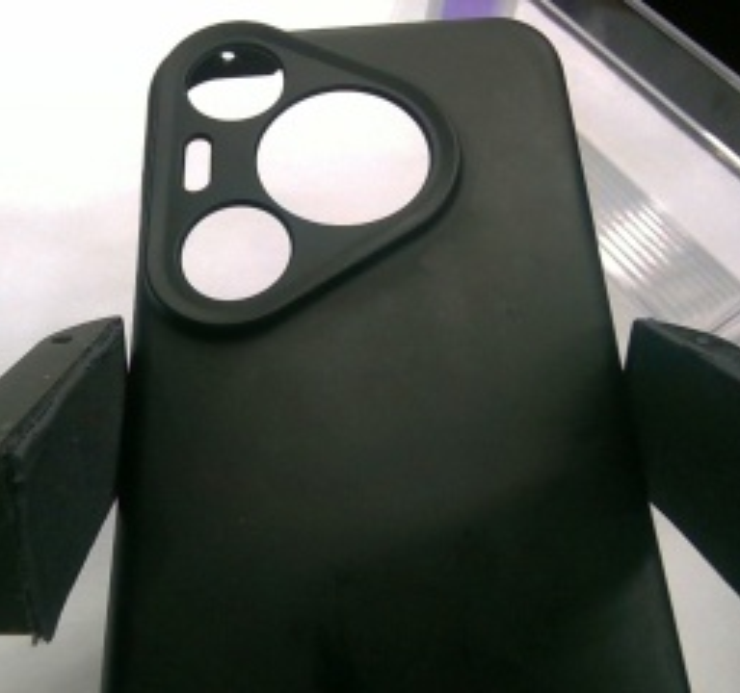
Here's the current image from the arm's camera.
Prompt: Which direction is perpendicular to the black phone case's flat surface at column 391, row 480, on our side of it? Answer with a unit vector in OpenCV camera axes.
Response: [0.04, -0.26, -0.97]

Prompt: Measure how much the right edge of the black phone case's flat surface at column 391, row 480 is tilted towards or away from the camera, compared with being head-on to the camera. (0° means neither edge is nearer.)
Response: away from the camera by 4°

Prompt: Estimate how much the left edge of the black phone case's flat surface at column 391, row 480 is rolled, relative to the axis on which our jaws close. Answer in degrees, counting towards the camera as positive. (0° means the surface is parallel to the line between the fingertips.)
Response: -3

